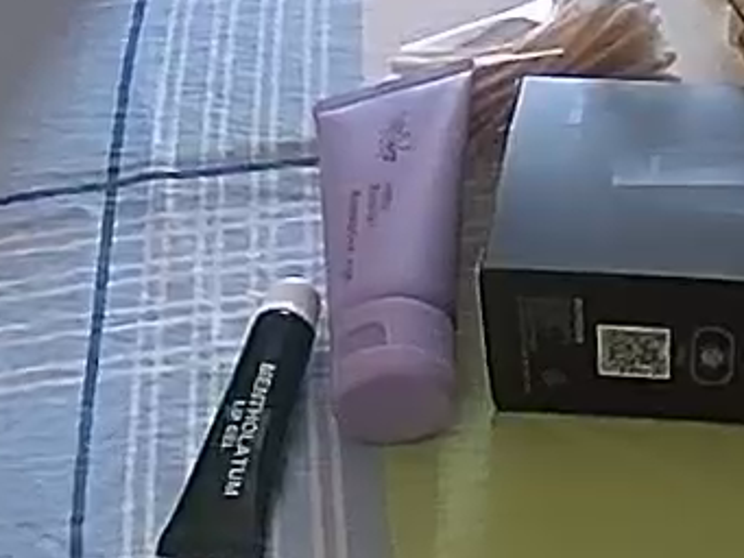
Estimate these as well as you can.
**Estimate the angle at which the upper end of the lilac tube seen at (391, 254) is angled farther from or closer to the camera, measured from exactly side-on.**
Farther by 45°.

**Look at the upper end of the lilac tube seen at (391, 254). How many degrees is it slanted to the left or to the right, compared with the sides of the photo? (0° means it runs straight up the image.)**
Right by 1°.

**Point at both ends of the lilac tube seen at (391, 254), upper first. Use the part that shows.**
(394, 66) and (389, 441)

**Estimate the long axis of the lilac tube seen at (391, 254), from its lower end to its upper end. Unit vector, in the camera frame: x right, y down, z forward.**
(0.02, -0.72, 0.69)

